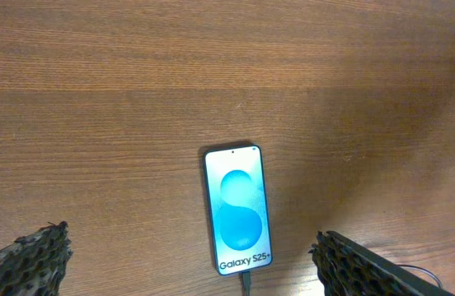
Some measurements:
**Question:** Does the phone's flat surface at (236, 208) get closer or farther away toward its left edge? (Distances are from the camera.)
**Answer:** Closer

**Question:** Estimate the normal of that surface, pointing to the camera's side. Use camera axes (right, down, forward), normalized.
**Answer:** x=0.33, y=-0.01, z=-0.94

